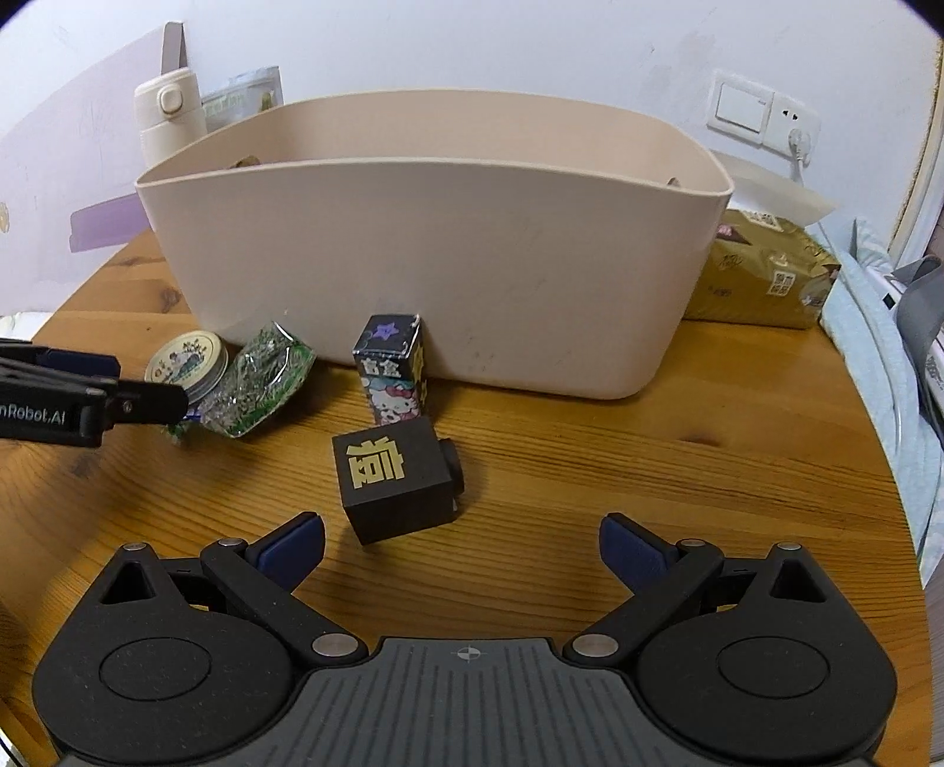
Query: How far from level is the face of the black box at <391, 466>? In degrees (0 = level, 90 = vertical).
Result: 0 degrees
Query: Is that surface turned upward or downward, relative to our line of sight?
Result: up
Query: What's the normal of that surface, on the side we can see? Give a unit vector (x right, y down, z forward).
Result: x=0.01, y=-0.70, z=-0.72
